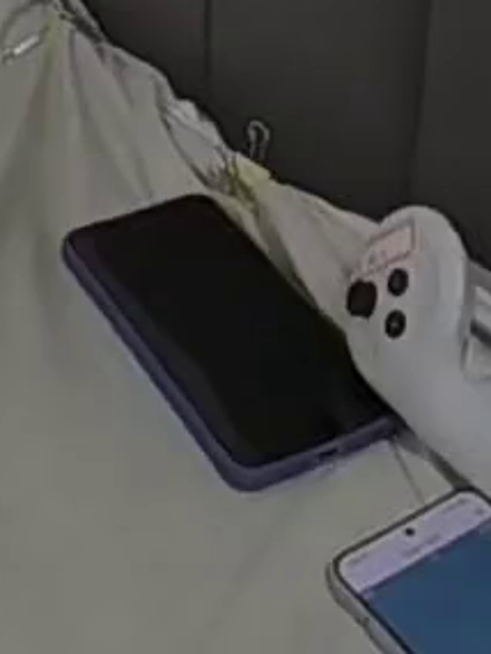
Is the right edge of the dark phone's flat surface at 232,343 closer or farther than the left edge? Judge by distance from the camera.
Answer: farther
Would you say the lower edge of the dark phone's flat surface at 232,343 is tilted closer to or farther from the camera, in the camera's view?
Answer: closer to the camera
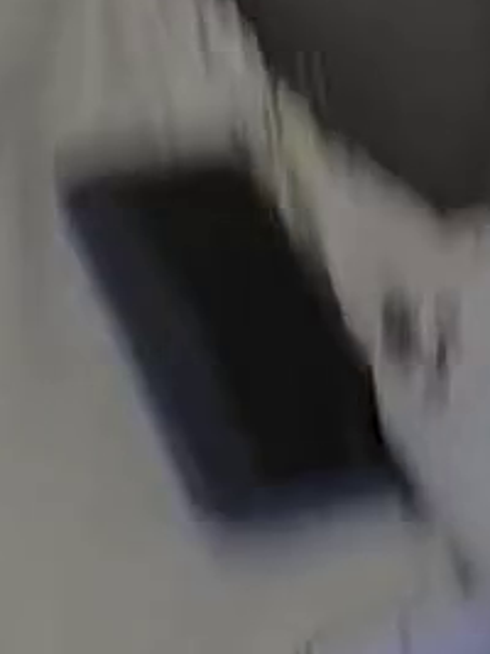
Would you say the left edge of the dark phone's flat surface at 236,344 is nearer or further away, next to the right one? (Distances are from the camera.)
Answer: nearer
